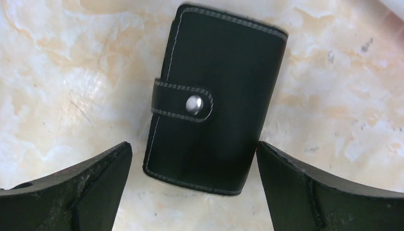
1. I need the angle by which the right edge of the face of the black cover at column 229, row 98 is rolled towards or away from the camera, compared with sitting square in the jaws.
away from the camera by 2 degrees
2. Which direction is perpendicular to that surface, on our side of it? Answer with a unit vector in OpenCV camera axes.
(0.05, 0.16, -0.99)
